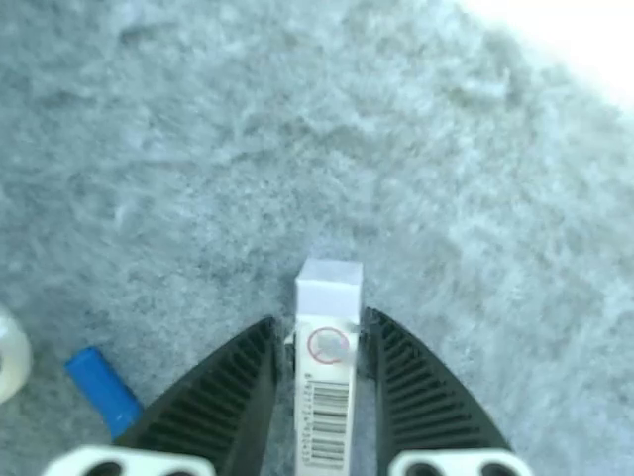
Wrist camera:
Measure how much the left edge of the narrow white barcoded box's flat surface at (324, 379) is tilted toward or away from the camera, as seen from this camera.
7 degrees away from the camera
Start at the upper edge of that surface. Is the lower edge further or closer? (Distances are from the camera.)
further
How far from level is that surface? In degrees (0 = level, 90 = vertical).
5 degrees
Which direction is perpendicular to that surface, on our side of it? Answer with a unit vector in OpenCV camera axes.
(-0.12, 0.35, -0.93)
